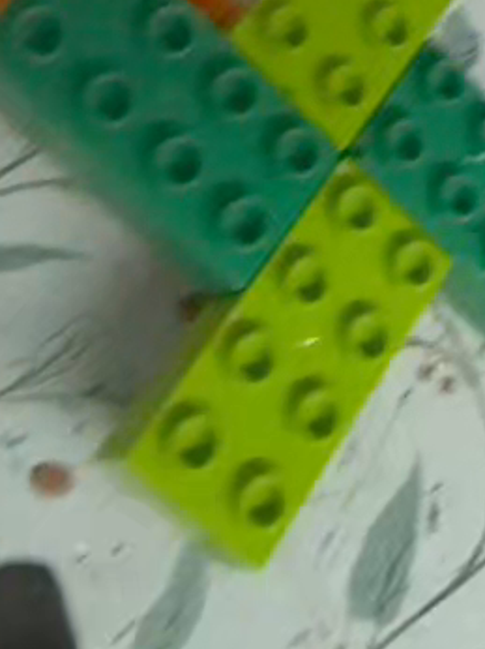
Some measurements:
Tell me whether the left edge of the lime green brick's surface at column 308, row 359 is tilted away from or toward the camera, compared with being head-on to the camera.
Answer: toward
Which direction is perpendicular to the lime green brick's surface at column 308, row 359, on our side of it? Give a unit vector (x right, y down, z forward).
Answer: (0.35, -0.10, -0.93)
